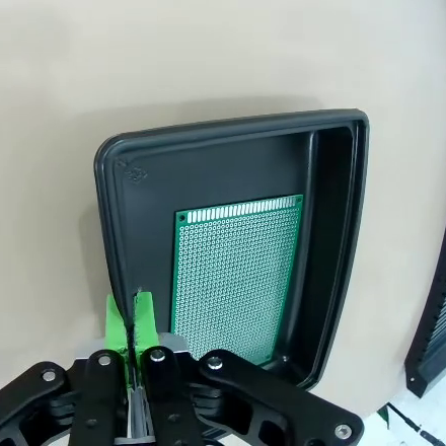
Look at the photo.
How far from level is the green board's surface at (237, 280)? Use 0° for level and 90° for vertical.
2°
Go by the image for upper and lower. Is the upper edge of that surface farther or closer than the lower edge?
closer
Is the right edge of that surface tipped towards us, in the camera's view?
no
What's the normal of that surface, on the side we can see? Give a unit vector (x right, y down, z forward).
x=0.48, y=0.35, z=-0.81
